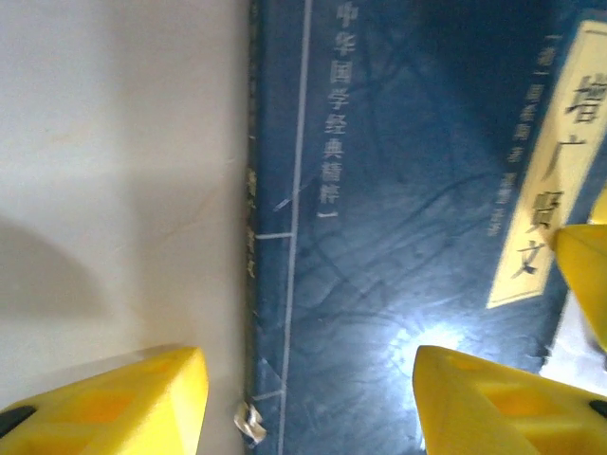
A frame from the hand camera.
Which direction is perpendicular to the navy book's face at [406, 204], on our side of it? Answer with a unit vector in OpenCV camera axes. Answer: (0.38, 0.36, -0.85)
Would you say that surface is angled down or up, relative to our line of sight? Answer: Down.
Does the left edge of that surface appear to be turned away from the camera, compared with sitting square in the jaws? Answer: No.
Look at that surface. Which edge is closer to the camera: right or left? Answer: Left.
